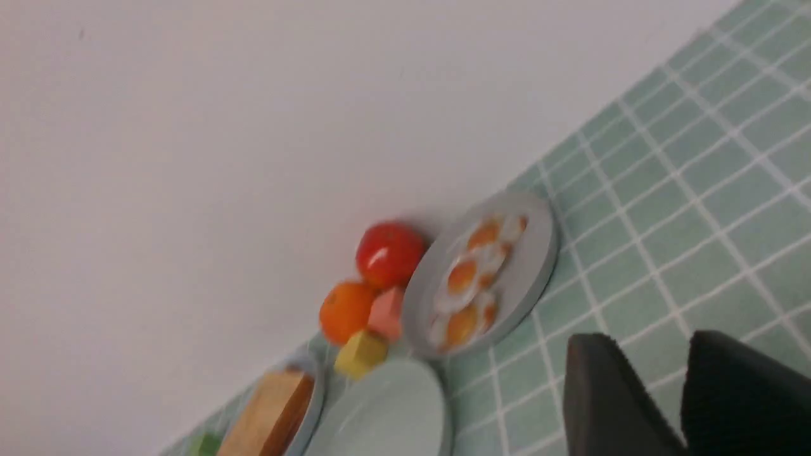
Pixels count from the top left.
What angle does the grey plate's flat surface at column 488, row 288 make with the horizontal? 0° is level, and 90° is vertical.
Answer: 2 degrees.
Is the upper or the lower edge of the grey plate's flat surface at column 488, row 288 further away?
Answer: Upper.
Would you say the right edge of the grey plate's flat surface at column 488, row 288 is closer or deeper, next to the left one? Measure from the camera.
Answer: Closer.
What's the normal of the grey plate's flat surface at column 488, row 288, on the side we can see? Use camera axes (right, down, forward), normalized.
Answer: x=-0.70, y=-0.58, z=-0.42
